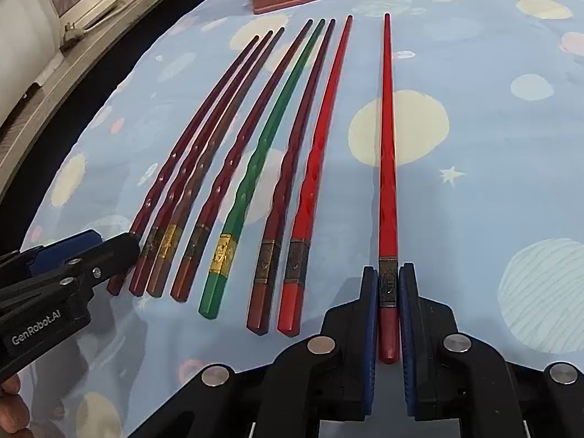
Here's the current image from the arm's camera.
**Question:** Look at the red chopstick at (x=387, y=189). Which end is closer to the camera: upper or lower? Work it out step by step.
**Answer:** Ends: upper (x=387, y=14); lower (x=389, y=364)
Axis, lower to upper (right, down, forward): [0.15, -0.84, 0.52]
Result: Lower.

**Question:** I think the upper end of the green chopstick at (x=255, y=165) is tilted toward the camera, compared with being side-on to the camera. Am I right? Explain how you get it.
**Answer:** Ends: upper (x=324, y=19); lower (x=206, y=318)
Axis, lower to upper (right, down, forward): [0.24, -0.86, 0.45]
Result: No.

